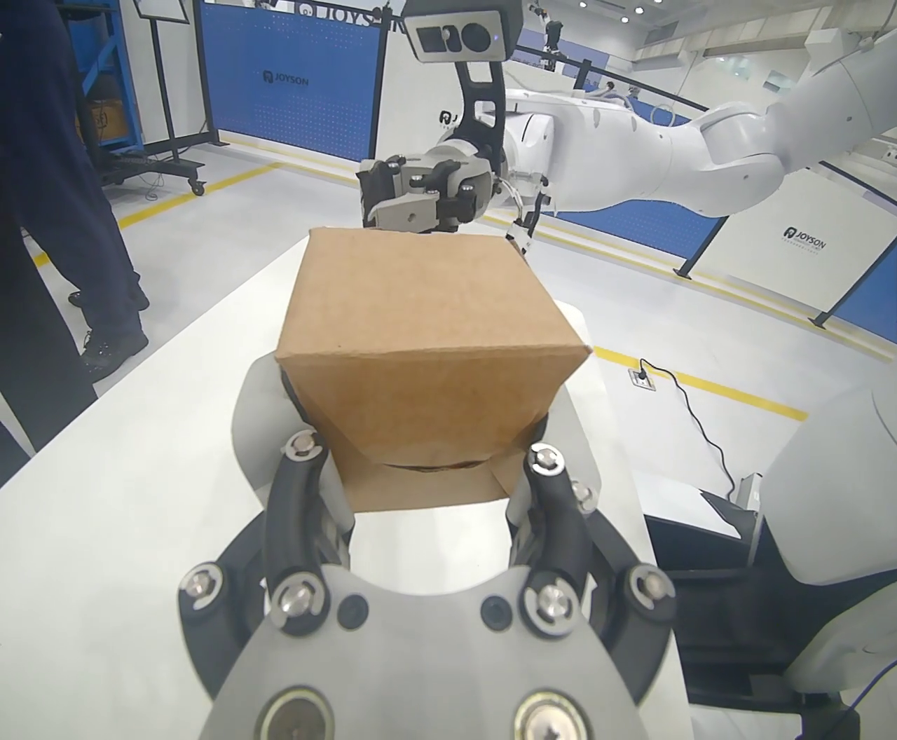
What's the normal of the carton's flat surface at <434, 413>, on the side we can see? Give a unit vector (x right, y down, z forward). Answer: (0.16, 0.65, -0.75)
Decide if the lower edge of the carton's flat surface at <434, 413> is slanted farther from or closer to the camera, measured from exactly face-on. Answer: Farther from the camera
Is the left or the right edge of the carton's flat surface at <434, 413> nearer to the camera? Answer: The left edge
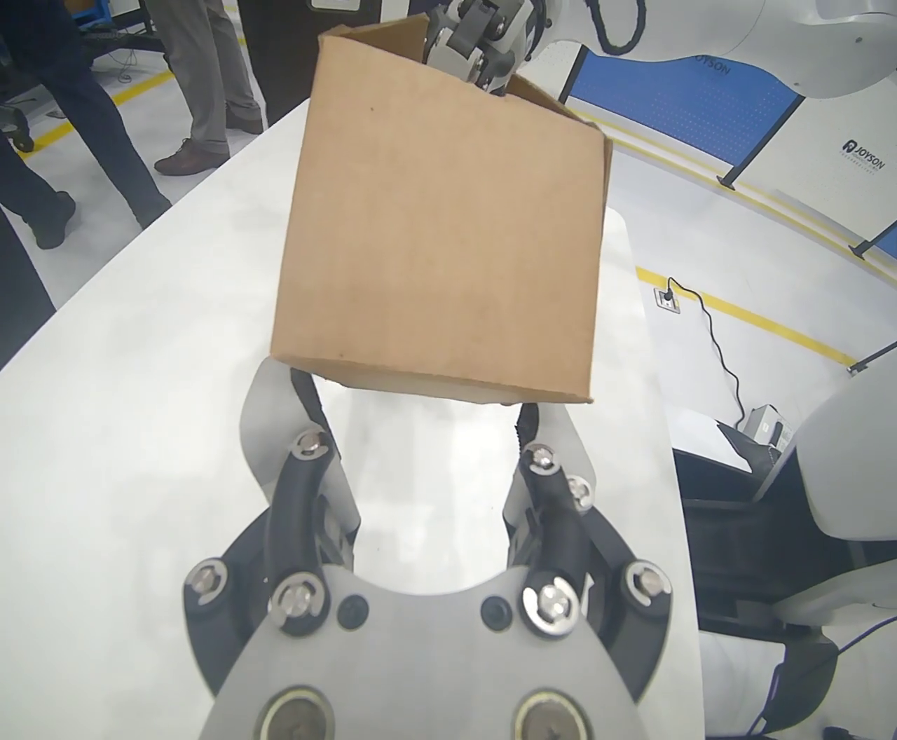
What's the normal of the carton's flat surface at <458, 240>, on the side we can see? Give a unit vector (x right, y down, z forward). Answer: (0.21, -0.10, -0.97)
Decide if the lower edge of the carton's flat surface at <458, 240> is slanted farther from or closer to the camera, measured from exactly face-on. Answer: Closer to the camera
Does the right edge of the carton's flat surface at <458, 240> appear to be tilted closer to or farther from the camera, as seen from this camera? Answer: Farther from the camera
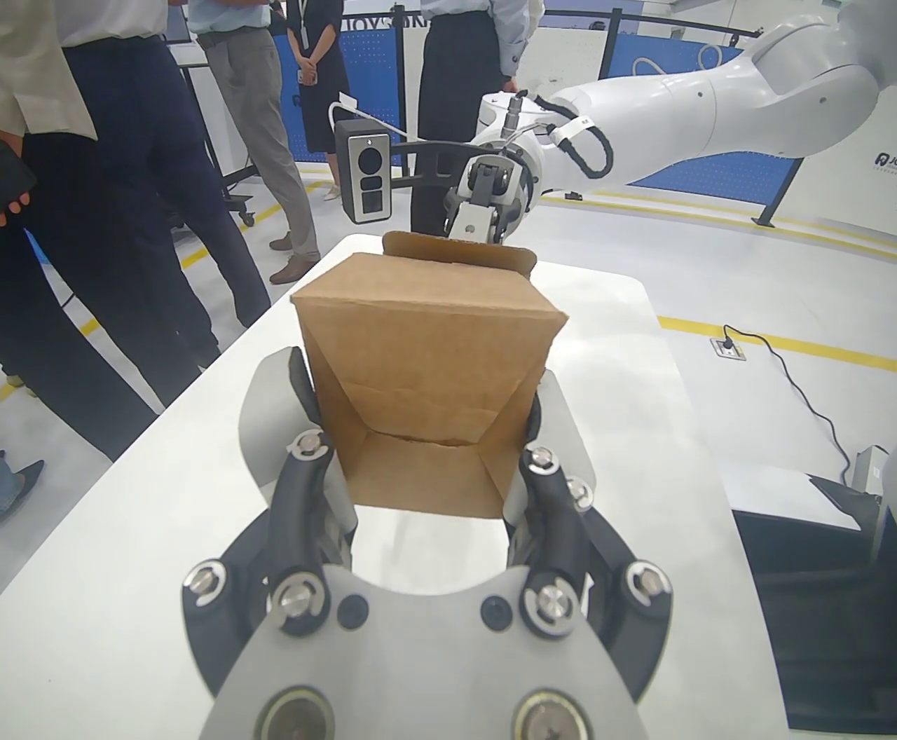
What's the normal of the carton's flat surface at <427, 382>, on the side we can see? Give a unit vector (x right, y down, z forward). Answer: (0.00, 0.57, -0.82)
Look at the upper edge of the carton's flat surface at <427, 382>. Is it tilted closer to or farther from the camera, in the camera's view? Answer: Closer to the camera
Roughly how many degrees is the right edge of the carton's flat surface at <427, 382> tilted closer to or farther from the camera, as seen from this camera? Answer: Closer to the camera by 3°
